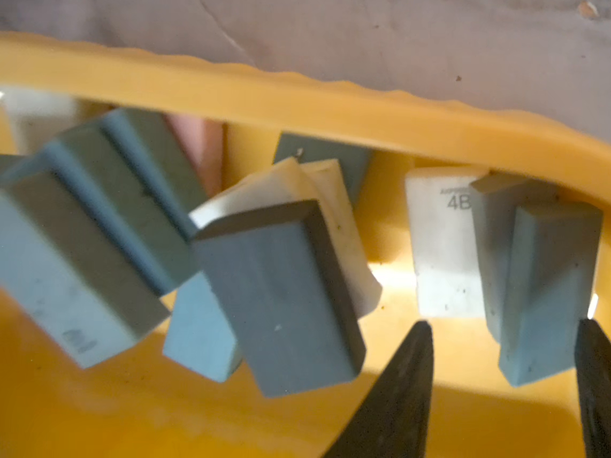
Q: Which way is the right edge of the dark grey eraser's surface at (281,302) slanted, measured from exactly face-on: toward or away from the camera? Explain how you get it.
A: Normal (right, down, forward): (-0.34, 0.49, -0.80)
Result: Toward.
